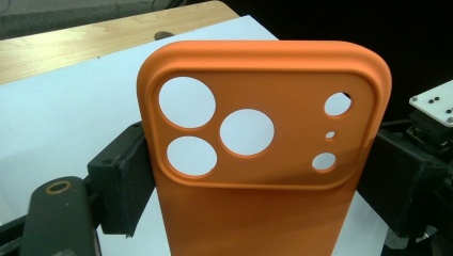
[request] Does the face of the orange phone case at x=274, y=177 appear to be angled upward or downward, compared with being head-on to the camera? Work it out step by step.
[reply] Normal (right, down, forward): [-0.03, 0.44, -0.90]
Result: down
